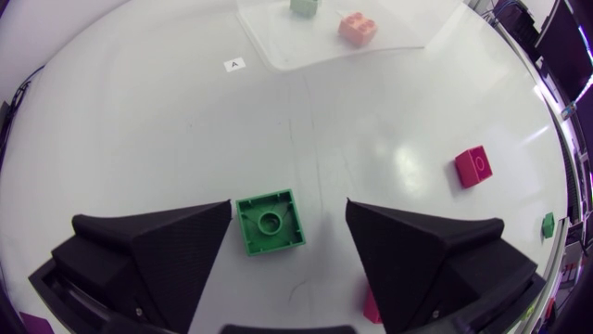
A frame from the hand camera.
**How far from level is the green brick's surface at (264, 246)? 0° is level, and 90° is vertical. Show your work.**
Normal (right, down, forward): (0.06, -0.31, -0.95)
Up: (0.09, -0.32, -0.94)
Result: 2°

